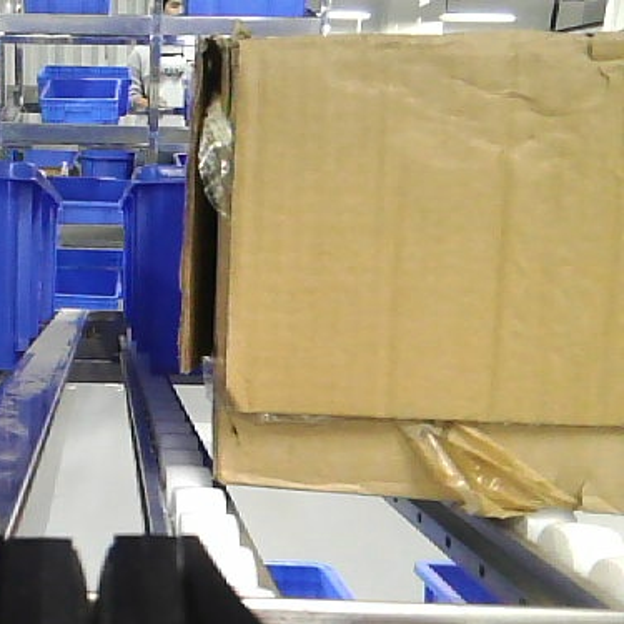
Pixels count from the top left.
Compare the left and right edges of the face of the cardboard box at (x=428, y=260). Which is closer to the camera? Left.
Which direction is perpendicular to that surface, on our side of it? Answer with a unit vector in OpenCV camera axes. (0.14, 0.04, -0.99)
